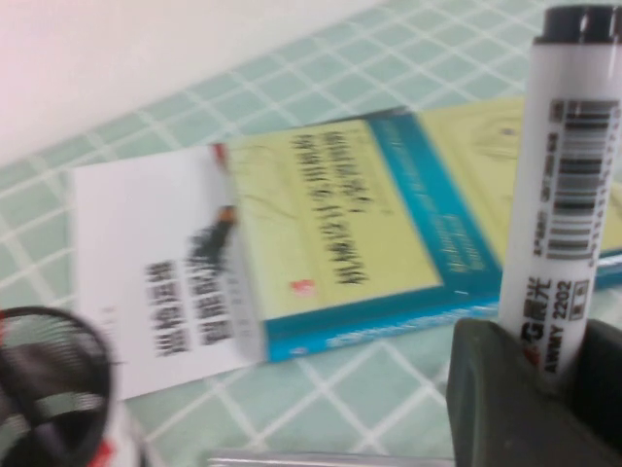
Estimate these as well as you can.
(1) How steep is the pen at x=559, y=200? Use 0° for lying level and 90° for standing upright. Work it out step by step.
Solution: Ends: lower x=536, y=383; upper x=584, y=5
Axis, upper to lower (right, down, forward): (0.00, 0.96, 0.28)
Up: (-0.01, -0.66, -0.75)
Result: 58 deg
